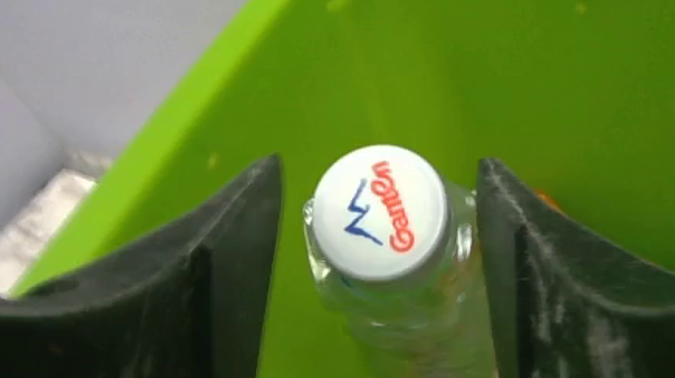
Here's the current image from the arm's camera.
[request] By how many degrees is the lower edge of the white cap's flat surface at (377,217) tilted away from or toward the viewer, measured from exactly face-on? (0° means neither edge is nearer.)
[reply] Toward the viewer by 20 degrees
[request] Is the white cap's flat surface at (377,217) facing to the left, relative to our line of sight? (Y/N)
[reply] Y
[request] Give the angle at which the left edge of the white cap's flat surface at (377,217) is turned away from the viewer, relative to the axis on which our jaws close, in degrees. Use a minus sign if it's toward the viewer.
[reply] 6
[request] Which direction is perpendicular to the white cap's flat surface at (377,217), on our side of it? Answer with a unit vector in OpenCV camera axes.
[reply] [-0.23, -0.39, -0.89]
